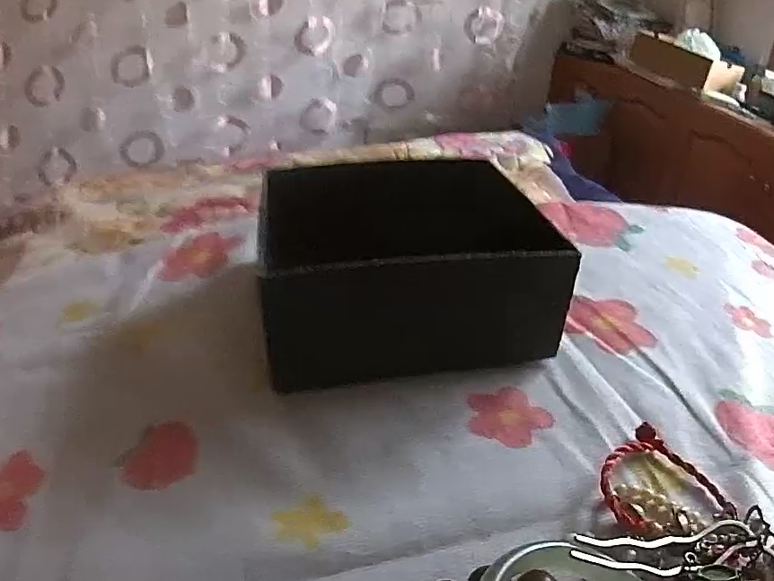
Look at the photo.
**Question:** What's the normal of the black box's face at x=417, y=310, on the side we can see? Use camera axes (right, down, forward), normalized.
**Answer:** x=0.18, y=0.52, z=-0.84

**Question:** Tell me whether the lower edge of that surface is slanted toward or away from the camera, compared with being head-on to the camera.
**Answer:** Away.

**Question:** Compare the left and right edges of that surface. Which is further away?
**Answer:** Right.

